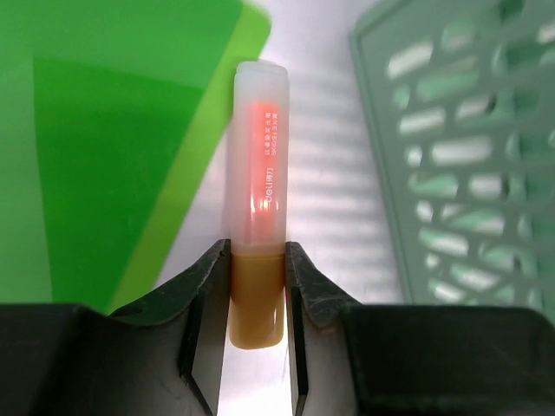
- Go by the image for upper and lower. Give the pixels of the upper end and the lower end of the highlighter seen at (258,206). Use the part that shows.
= (260,61) and (256,348)
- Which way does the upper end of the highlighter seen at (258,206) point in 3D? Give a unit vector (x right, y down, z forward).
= x=0.02, y=-0.99, z=-0.15
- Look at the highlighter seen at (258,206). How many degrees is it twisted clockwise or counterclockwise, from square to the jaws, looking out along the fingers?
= clockwise by 2 degrees
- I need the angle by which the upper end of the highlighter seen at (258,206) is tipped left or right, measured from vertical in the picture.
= right by 1 degree
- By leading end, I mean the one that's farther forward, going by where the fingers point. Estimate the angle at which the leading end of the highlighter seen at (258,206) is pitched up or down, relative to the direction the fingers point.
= up by 48 degrees
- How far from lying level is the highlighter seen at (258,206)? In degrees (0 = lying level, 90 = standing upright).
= 3 degrees
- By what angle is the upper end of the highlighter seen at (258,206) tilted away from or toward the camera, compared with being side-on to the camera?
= toward by 10 degrees
